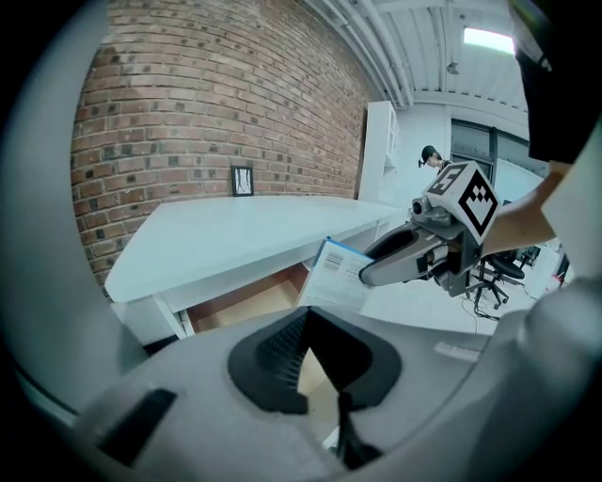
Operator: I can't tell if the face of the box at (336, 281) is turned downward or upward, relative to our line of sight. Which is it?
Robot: downward
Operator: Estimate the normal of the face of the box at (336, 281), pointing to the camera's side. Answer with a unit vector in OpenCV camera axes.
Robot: [-0.01, 0.12, -0.99]
